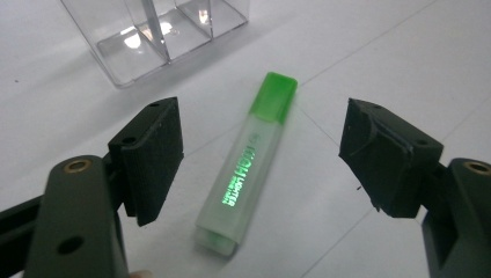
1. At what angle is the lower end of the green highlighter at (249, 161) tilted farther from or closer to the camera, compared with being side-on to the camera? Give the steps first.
Ends: lower (211, 251); upper (284, 75)
Axis, upper to lower (right, down, forward): [-0.36, 0.81, -0.45]
Result: 26 deg closer
